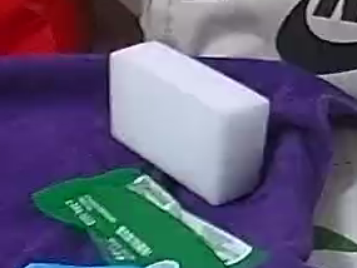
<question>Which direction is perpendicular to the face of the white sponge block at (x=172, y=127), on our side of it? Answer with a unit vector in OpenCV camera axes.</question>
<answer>(-0.74, 0.24, -0.63)</answer>
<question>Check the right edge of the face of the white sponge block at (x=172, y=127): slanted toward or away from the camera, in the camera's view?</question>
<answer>toward the camera</answer>
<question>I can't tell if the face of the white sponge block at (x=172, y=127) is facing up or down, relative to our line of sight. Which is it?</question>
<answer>down</answer>
